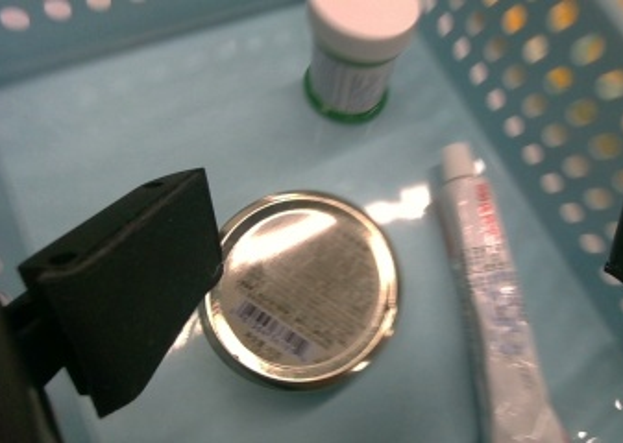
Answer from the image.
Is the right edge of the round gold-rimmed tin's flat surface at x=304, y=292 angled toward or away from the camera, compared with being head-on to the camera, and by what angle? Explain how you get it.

Normal (right, down, forward): (0.00, -0.29, -0.96)
Result: 1° toward

